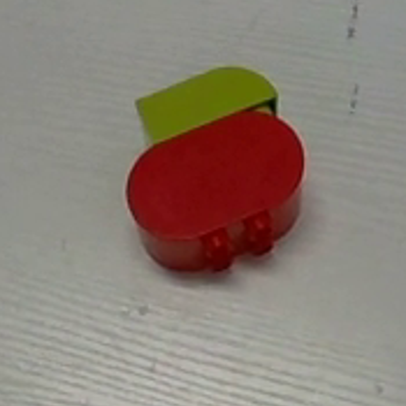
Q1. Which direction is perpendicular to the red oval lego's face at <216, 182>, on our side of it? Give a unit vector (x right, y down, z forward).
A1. [-0.06, -0.38, -0.92]

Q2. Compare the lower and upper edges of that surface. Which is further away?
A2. upper

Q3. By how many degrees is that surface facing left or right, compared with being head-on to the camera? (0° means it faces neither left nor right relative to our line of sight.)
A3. left by 3°

